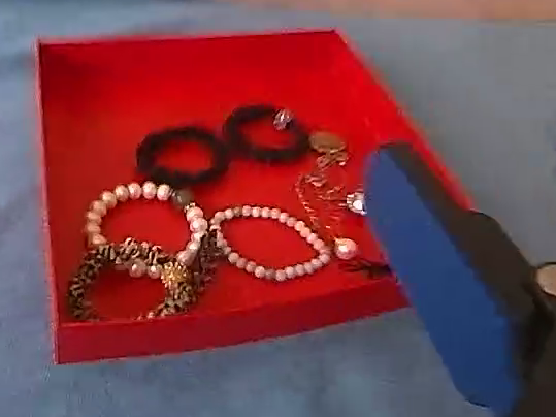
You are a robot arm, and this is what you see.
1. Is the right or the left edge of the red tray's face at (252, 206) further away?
right
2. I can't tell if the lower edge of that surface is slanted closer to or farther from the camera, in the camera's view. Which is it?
closer
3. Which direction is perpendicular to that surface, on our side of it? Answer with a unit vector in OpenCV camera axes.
[0.21, -0.68, -0.70]
